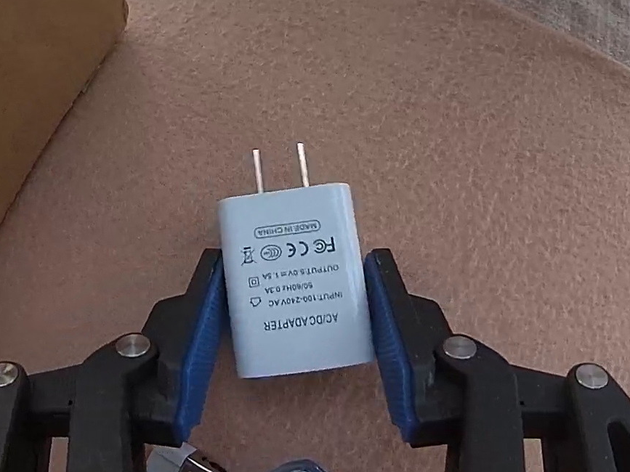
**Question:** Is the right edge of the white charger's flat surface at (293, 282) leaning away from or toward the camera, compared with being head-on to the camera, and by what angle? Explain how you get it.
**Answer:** Normal (right, down, forward): x=-0.01, y=-0.15, z=-0.99
Result: 3° toward the camera

